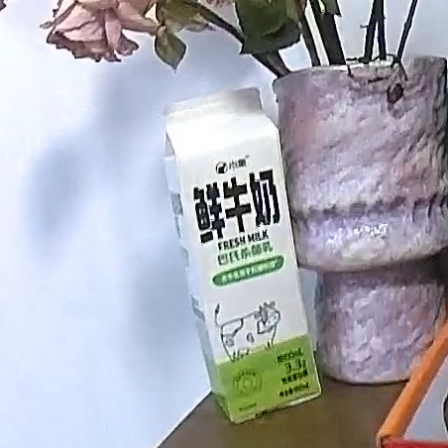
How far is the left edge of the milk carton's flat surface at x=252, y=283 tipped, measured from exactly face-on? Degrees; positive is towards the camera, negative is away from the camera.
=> 13
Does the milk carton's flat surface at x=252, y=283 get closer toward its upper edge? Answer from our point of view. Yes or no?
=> Yes
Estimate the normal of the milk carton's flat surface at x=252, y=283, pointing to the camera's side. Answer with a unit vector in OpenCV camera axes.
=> x=0.18, y=0.08, z=-0.98
